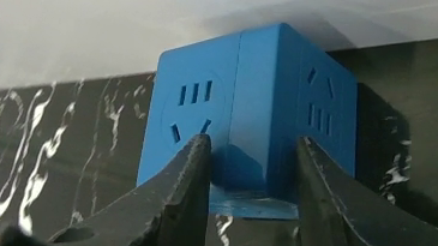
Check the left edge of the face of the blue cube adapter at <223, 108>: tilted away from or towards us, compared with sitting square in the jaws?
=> away
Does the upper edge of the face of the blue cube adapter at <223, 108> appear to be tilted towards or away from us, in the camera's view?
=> away
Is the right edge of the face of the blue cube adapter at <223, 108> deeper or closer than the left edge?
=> closer
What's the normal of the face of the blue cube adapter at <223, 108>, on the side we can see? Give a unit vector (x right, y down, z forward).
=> x=-0.64, y=-0.28, z=-0.71
